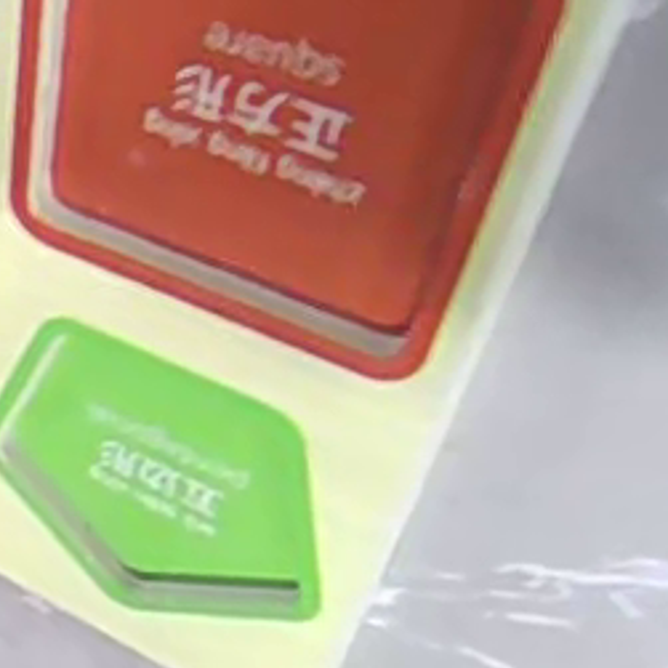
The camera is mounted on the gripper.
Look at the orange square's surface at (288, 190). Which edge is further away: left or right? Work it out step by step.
Normal (right, down, forward): (-0.51, 0.57, -0.65)
Result: left
